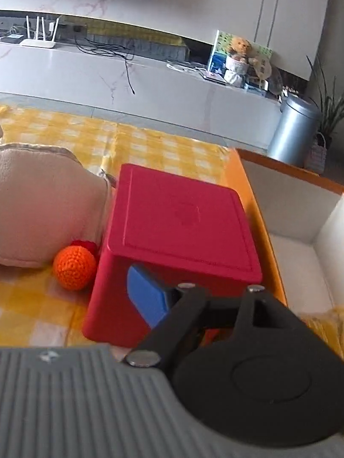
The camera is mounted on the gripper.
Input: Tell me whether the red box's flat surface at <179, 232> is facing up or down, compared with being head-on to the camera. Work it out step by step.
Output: Normal (right, down, forward): x=0.30, y=-0.72, z=-0.63
Result: up
